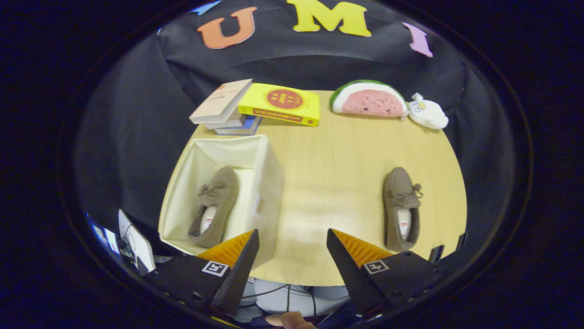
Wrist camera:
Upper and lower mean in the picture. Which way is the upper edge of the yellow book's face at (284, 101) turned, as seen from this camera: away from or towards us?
Away
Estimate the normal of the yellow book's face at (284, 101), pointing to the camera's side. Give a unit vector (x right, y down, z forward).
[0.17, -0.43, -0.89]
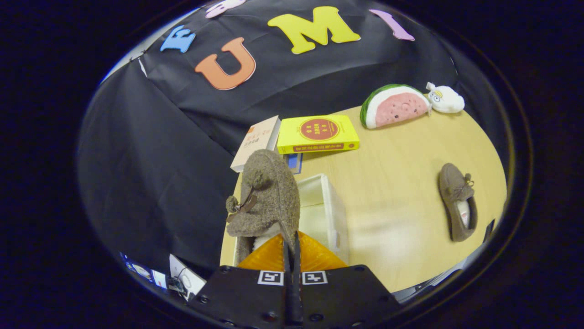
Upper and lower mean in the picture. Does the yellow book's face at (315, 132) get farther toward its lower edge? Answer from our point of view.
No
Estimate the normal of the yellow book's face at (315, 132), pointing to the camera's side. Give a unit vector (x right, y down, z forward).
[-0.18, -0.59, -0.78]
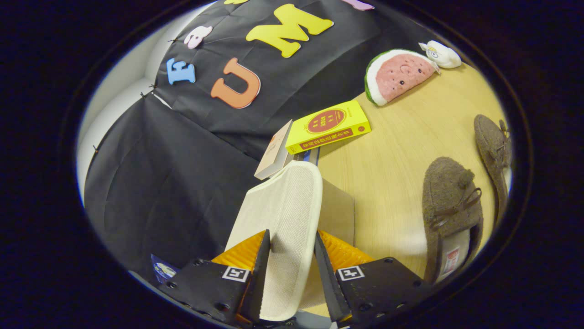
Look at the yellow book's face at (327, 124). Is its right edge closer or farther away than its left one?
Closer
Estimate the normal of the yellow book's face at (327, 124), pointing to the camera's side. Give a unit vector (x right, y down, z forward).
[-0.55, -0.58, -0.59]
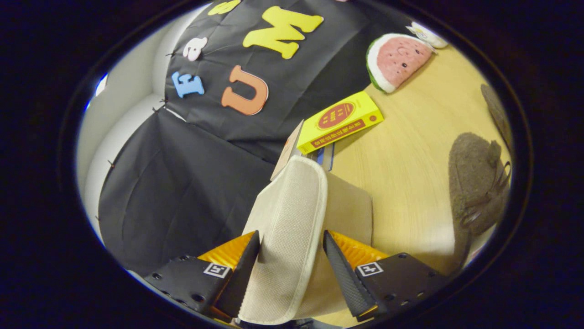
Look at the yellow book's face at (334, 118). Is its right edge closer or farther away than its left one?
Closer
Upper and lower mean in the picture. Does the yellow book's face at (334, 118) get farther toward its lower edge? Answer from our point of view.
No
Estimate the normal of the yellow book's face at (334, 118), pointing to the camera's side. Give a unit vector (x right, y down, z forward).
[-0.69, -0.55, -0.47]
